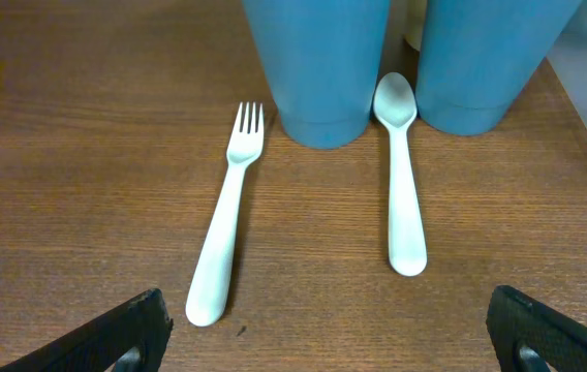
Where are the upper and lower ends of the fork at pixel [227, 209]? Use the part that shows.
[255, 102] and [199, 326]
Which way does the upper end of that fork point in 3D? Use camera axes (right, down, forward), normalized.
(0.11, -0.83, 0.55)
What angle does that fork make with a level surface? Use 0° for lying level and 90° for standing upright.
2 degrees
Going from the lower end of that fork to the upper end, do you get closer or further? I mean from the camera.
further
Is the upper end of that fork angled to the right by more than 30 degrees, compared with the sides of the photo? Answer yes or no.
no
